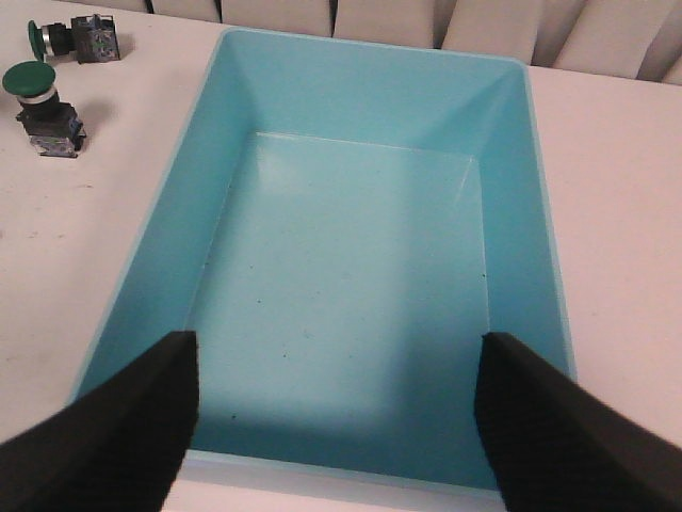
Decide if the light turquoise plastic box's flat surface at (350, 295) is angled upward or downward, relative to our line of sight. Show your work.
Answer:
Normal (right, down, forward): x=0.06, y=-0.56, z=-0.83
Result: upward
